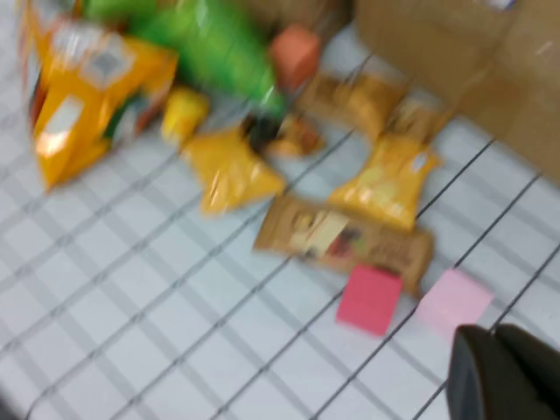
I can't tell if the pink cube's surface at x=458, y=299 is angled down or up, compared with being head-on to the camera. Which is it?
up
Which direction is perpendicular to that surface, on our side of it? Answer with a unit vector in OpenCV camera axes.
[0.00, -0.48, -0.87]
